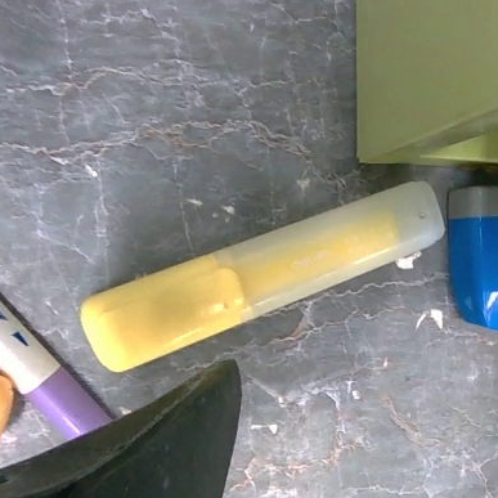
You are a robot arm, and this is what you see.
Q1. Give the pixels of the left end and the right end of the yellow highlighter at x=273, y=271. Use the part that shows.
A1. x=90, y=345 and x=439, y=205

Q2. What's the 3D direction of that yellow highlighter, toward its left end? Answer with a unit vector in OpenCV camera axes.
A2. [-0.91, 0.36, -0.20]

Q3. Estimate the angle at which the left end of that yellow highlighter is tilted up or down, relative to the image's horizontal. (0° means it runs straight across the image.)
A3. Down by 22 degrees.

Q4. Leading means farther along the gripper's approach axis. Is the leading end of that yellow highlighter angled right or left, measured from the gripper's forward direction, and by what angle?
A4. Right by 58 degrees.

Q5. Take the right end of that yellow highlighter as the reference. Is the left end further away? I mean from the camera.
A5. No.

